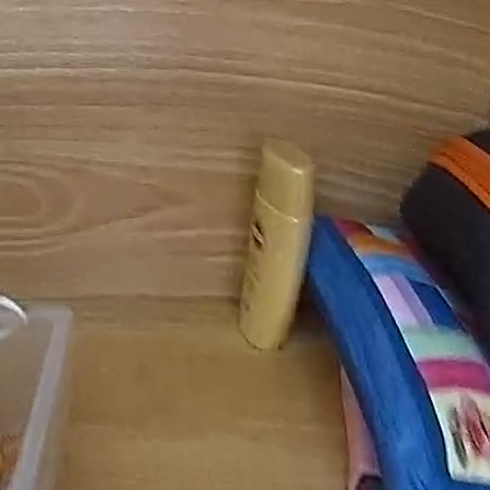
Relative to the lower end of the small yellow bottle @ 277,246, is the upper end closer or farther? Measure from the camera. closer
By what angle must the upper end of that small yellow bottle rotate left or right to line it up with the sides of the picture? turn it 8 degrees left
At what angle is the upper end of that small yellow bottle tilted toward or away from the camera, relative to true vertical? 0 degrees
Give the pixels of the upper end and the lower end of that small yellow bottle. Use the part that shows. 287,141 and 259,350
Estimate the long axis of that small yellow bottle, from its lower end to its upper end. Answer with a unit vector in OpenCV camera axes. [0.14, -0.89, -0.44]
